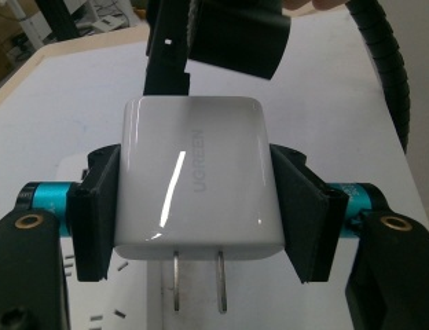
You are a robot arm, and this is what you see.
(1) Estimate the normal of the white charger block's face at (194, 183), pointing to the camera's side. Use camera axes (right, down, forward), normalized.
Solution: (0.12, -0.45, -0.89)
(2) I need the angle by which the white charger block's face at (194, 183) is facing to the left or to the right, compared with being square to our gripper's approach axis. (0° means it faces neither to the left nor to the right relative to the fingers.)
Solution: 2° to the left.
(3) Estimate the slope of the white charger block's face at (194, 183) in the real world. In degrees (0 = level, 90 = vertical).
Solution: 24°.
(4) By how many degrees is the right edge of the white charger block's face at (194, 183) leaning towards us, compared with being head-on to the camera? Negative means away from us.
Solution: -4
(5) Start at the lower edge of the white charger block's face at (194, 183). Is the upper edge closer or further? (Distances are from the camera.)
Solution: Further.
